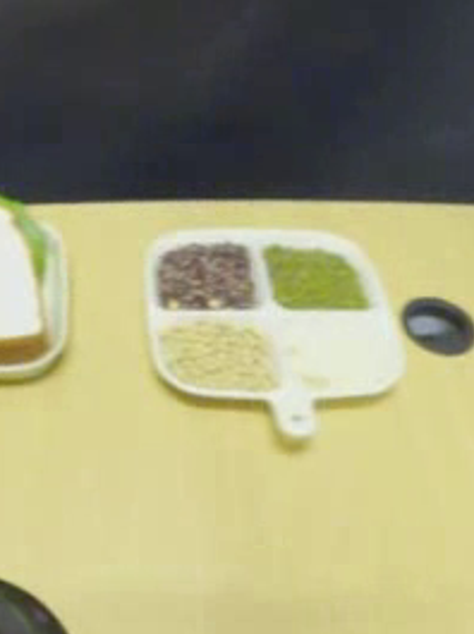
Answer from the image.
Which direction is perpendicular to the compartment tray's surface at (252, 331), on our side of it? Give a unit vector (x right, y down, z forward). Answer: (0.08, -0.71, -0.70)
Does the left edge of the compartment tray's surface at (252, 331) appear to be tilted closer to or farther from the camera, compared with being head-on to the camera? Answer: closer
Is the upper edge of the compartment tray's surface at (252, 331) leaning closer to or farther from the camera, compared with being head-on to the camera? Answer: farther
